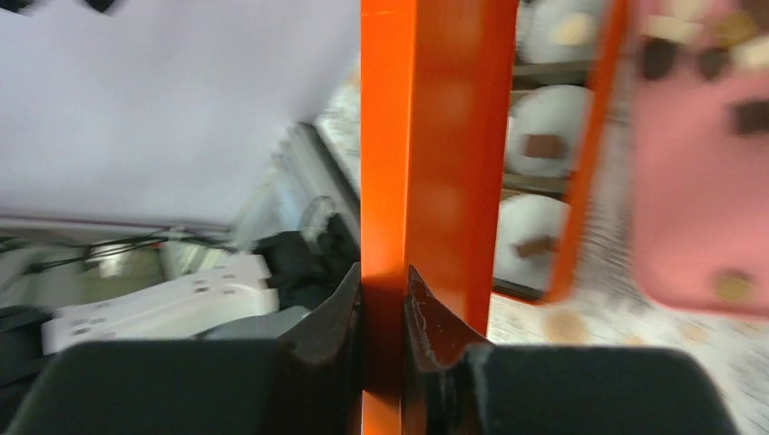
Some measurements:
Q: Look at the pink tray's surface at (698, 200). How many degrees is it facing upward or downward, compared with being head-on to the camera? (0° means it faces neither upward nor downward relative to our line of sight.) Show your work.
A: Normal (right, down, forward): x=-0.67, y=-0.09, z=-0.74
Result: 7 degrees up
